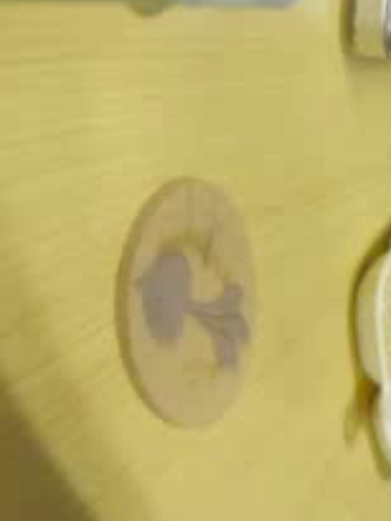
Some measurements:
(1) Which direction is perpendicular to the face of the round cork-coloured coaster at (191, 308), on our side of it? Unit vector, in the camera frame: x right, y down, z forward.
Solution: [0.86, 0.00, -0.50]
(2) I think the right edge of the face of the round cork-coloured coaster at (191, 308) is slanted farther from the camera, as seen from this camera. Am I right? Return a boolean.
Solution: True
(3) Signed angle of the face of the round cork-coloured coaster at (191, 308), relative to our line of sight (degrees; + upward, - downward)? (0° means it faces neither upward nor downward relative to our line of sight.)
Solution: -1
